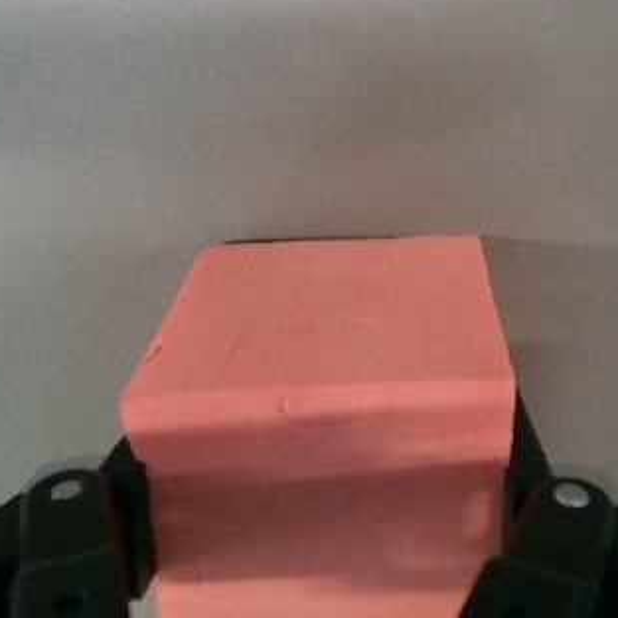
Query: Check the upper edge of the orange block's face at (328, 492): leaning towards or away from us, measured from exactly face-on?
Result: Towards us.
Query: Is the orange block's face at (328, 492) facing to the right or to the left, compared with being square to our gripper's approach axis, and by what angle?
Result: 0°.
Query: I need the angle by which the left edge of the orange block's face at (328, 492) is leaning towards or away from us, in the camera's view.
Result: Away from us by 5°.
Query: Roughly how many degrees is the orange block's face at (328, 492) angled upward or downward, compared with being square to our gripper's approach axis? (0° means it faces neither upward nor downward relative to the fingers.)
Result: Downward by 11°.
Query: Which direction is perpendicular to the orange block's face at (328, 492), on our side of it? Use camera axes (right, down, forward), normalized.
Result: (-0.09, 0.47, -0.88)
